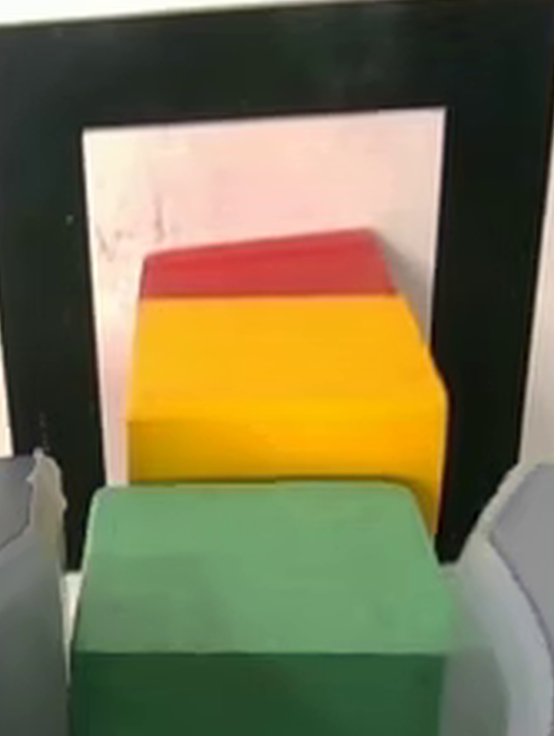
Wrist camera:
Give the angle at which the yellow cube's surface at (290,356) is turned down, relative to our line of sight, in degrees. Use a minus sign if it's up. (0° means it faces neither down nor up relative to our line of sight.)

-69

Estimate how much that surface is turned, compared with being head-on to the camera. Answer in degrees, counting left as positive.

-4

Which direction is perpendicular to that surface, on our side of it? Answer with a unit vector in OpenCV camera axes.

[0.02, -0.93, -0.37]

